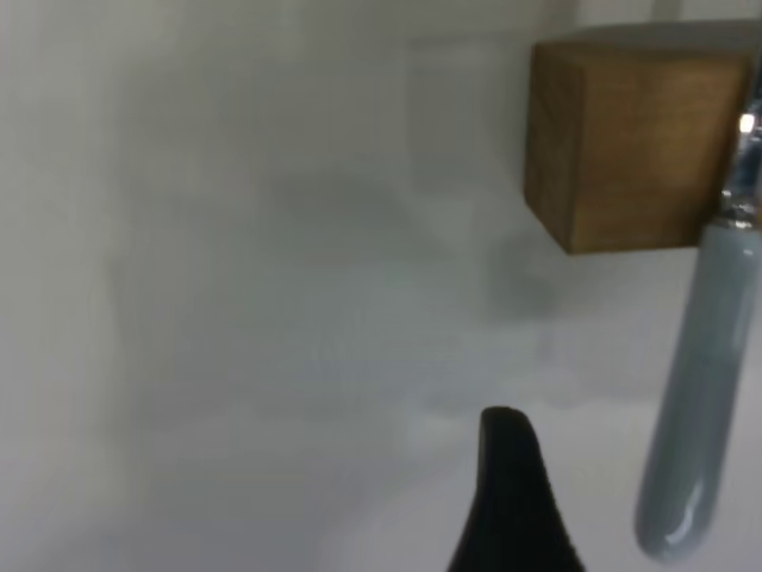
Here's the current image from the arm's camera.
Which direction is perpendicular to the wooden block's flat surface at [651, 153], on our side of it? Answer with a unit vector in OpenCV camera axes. (0.05, 0.40, -0.92)
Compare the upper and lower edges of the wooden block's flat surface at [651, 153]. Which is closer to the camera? the upper edge
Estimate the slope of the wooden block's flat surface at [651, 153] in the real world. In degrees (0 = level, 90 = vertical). 1°
